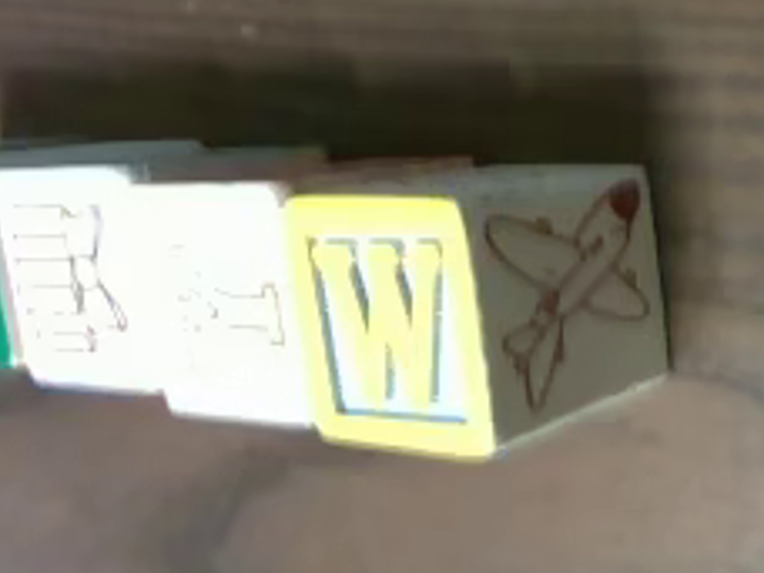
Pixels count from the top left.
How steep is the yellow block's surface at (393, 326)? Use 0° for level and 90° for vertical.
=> 2°
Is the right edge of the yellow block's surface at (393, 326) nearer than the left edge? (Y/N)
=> Y
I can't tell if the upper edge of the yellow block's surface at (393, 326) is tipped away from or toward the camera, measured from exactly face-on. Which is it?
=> toward
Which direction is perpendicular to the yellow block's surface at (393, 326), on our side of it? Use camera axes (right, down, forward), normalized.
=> (-0.76, 0.22, -0.61)
